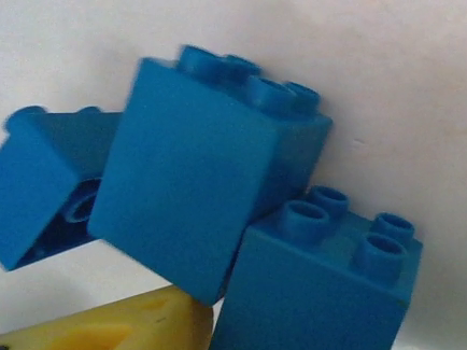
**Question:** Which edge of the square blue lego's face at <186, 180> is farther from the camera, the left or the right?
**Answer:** The left edge.

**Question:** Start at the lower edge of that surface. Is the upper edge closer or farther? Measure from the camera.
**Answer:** Closer.

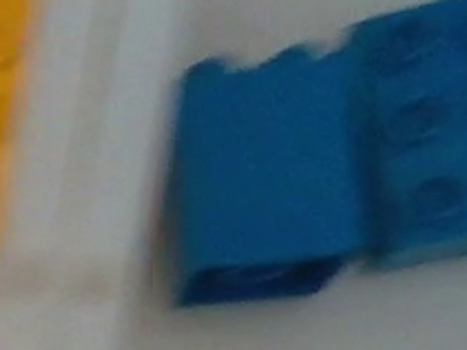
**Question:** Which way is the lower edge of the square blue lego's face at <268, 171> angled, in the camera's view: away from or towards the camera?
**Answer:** Towards the camera.

